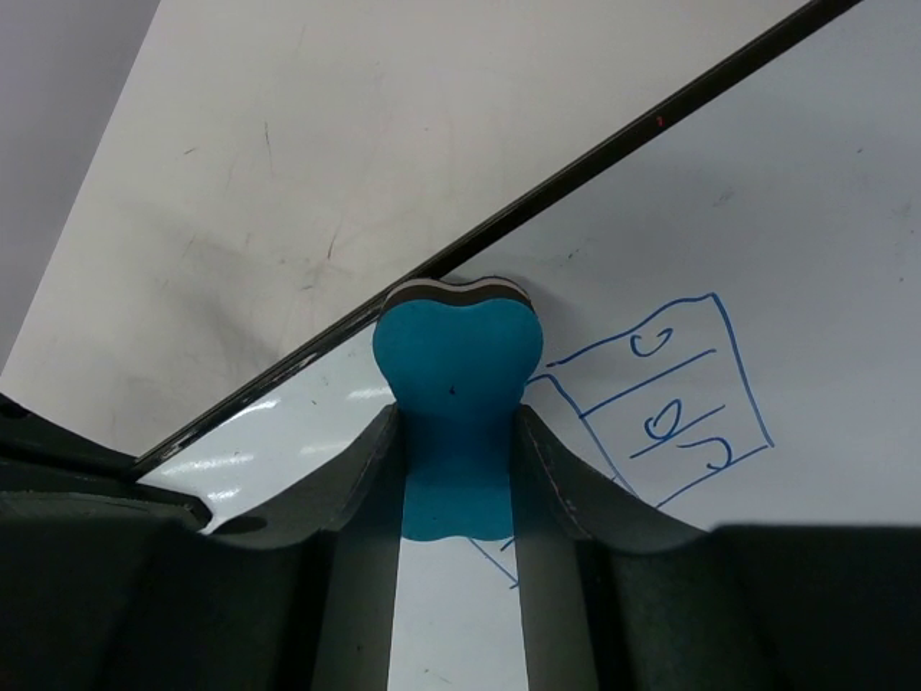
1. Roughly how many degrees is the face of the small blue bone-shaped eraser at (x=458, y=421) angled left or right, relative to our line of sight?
1° right
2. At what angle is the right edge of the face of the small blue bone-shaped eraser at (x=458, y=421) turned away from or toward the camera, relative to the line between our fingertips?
1° away from the camera
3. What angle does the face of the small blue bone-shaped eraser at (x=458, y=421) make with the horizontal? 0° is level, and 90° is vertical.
41°
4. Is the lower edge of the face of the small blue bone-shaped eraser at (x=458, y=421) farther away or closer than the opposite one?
Farther away
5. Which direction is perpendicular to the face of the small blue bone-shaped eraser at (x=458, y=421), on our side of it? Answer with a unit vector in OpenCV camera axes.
(0.01, 0.46, -0.89)
